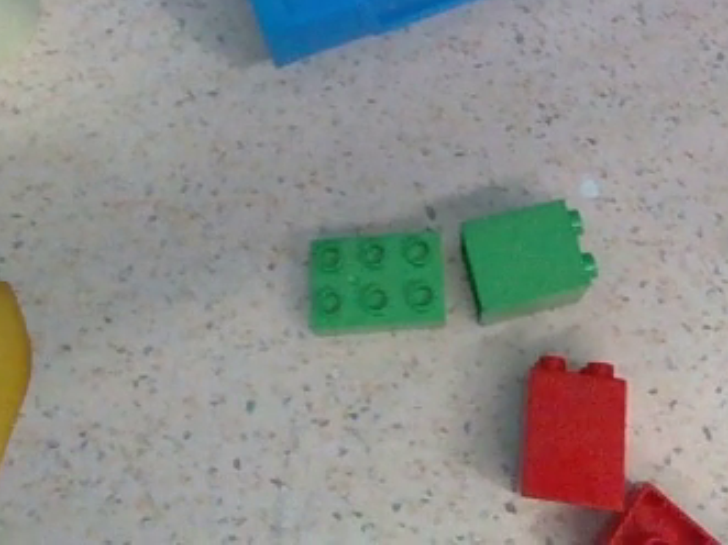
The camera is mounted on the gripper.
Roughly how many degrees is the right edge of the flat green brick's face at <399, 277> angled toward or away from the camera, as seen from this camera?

toward by 4°

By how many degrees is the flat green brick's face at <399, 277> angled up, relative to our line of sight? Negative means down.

10

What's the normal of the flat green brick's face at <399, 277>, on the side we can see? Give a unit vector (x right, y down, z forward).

x=-0.10, y=-0.18, z=-0.98

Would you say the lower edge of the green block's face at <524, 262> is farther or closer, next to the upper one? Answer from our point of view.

closer

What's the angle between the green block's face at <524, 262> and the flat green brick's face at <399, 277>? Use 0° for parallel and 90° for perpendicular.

1°

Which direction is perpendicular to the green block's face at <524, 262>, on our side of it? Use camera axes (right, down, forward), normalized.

x=-0.09, y=-0.19, z=-0.98

